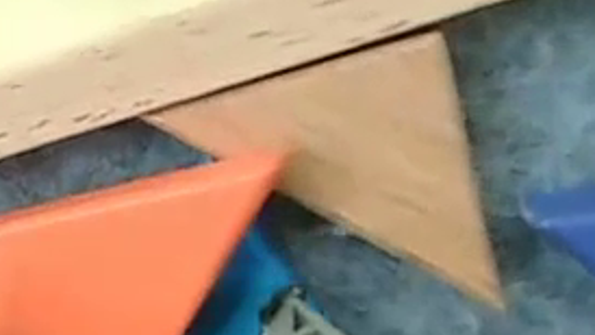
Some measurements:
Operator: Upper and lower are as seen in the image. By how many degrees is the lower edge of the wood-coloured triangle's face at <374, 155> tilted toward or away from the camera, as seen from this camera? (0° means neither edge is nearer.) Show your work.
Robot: Normal (right, down, forward): (0.01, 0.30, -0.95)
Result: Away from the camera by 17 degrees
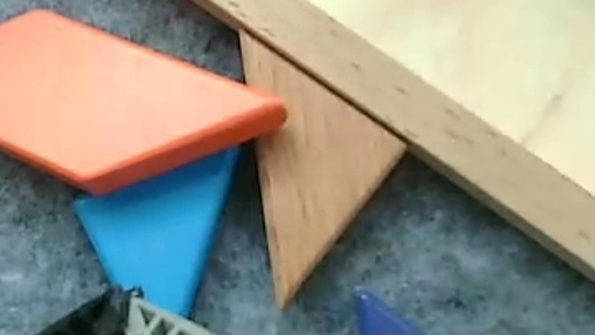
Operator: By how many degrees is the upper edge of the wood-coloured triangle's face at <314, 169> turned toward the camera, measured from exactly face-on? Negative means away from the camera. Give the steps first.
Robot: Normal (right, down, forward): (0.01, -0.12, -0.99)
Result: -7
